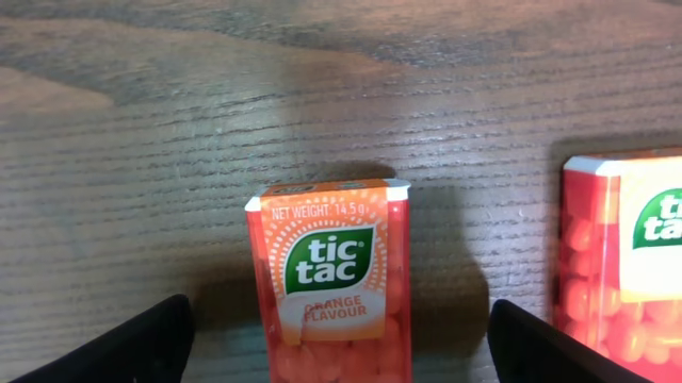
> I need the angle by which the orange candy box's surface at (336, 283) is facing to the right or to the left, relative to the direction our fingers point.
5° to the right
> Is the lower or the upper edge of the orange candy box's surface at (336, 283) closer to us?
the upper edge
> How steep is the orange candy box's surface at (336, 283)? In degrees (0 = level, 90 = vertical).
0°
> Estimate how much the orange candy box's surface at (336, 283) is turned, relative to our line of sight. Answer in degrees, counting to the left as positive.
-1
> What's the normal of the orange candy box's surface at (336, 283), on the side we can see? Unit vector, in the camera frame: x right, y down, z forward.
(0.04, 0.16, -0.99)
